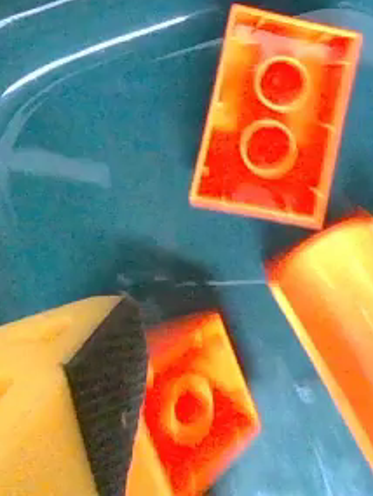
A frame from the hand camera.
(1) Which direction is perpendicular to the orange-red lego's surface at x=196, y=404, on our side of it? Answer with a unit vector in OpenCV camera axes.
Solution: x=0.51, y=-0.03, z=-0.86
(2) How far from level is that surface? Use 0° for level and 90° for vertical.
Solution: 35 deg
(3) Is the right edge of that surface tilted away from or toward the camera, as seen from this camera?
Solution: Away from the camera
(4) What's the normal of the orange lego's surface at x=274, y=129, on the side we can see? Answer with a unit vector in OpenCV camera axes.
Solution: x=-0.06, y=0.21, z=-0.98
